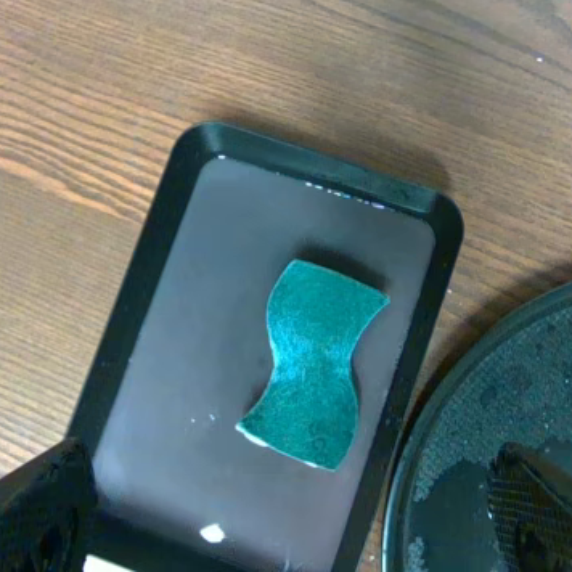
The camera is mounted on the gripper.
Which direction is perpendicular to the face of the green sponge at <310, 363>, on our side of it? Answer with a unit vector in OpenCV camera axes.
x=-0.03, y=-0.10, z=-0.99
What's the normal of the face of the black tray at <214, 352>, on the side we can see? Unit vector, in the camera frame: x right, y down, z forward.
x=-0.06, y=-0.11, z=-0.99
